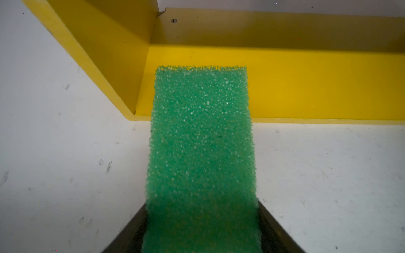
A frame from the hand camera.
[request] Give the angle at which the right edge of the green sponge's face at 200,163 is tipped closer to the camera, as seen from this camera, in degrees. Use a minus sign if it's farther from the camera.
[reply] -3
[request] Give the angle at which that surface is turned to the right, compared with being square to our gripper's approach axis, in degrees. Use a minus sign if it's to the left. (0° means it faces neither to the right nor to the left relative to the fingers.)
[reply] 4
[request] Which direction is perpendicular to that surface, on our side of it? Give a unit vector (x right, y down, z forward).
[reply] [0.07, -0.29, -0.96]
